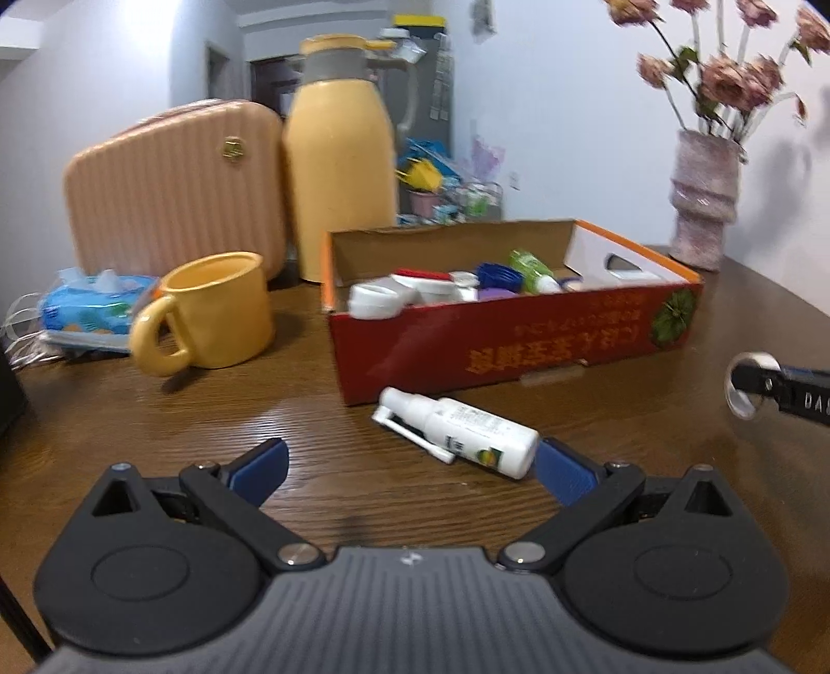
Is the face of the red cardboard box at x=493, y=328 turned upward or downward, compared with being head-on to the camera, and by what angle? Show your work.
Normal (right, down, forward): [0.22, 0.52, -0.82]
Result: 33 degrees down
